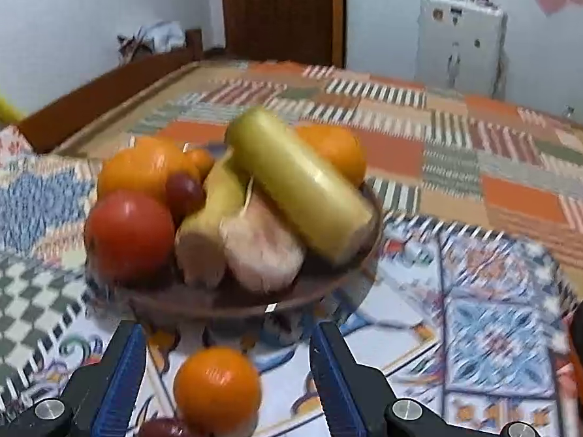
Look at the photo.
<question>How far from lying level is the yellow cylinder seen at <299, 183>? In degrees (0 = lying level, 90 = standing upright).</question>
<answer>21 degrees</answer>
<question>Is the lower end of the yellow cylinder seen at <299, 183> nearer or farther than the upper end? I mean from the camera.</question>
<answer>nearer</answer>
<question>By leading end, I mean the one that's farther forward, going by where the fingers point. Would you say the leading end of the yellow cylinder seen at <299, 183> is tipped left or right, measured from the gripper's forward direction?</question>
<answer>left</answer>
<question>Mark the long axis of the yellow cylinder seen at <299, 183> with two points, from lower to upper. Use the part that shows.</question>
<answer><358, 252> and <238, 115></answer>
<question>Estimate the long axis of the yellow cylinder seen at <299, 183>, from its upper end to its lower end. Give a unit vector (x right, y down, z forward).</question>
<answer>[0.58, 0.72, -0.39]</answer>
